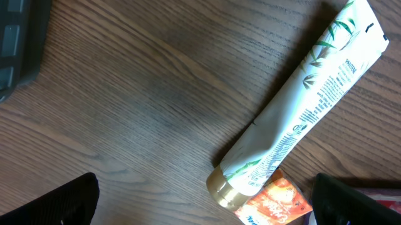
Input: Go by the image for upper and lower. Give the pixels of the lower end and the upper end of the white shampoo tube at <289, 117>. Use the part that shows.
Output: <217, 200> and <383, 7>
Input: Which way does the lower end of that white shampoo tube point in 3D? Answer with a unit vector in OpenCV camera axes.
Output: (-0.55, 0.79, 0.28)
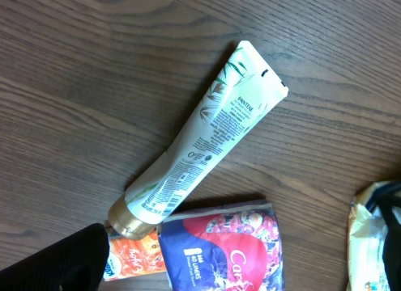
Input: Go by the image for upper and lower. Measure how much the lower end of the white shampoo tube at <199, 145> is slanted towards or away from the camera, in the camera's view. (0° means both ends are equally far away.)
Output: 13° away
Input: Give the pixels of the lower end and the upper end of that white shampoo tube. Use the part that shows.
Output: <124, 235> and <270, 61>
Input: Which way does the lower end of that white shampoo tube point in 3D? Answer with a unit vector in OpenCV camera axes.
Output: (-0.63, 0.76, 0.18)
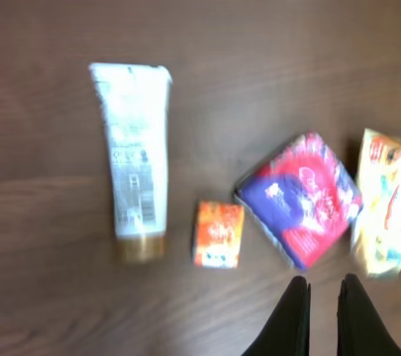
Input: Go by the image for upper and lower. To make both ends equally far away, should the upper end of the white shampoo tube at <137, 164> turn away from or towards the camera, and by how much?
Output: Turn it 3° away from the camera
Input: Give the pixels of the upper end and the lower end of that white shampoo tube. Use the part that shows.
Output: <133, 64> and <142, 261>
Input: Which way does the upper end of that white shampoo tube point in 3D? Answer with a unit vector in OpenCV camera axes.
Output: (-0.02, -1.00, -0.09)
